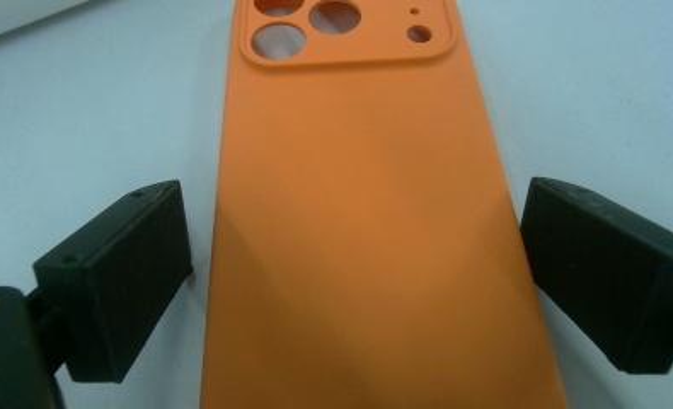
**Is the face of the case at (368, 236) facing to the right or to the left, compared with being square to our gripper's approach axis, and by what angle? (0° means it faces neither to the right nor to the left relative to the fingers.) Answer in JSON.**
{"direction": "left", "degrees": 1}

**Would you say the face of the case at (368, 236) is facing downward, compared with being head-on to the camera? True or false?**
False

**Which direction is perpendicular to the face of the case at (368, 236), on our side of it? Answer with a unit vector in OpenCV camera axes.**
(0.01, -0.36, -0.93)

